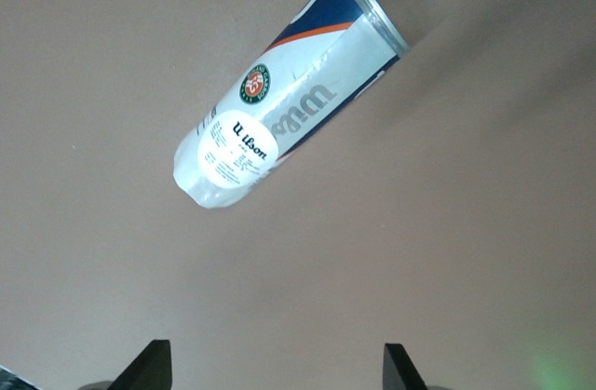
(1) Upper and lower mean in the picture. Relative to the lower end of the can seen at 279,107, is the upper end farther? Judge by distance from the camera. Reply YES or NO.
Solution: NO
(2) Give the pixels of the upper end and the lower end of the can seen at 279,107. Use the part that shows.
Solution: 378,3 and 191,198
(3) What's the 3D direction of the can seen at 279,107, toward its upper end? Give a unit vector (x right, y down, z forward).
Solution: (0.69, -0.58, -0.43)
